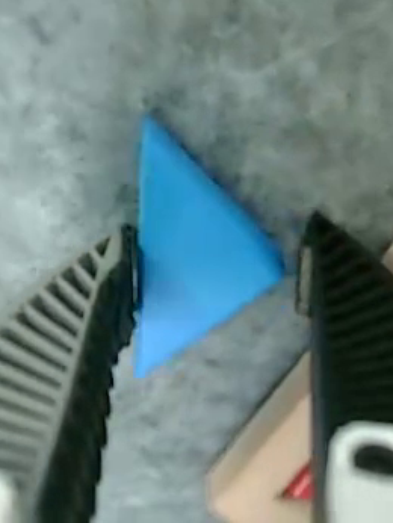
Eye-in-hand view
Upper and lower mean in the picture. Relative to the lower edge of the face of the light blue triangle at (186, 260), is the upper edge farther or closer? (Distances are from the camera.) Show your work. Normal (right, down, forward): [-0.07, 0.46, -0.88]
Result: closer
